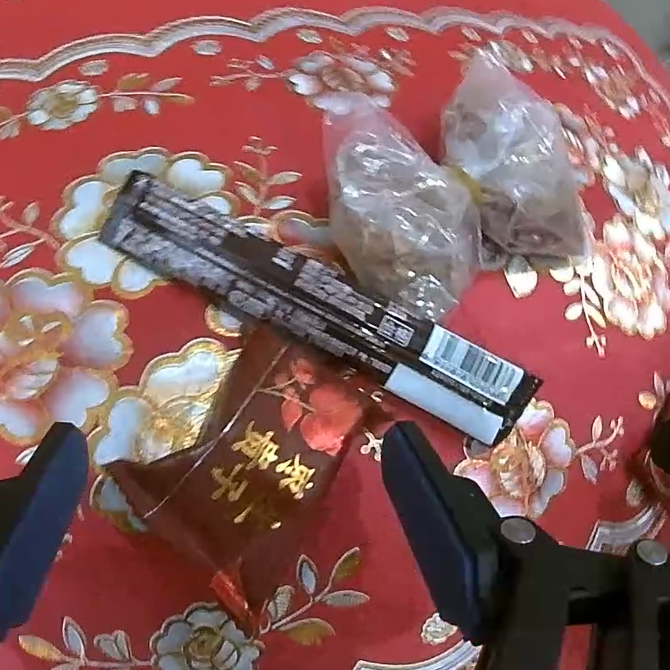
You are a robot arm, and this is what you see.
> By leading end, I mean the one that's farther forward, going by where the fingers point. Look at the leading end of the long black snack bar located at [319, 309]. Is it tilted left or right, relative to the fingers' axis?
left
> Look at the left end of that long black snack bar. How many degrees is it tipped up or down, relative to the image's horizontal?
up by 28°
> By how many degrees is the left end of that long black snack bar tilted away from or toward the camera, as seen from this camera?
0°
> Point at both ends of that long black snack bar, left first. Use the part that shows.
[112, 201] and [522, 419]
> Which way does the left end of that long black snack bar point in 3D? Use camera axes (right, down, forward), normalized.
x=-0.88, y=-0.47, z=-0.05
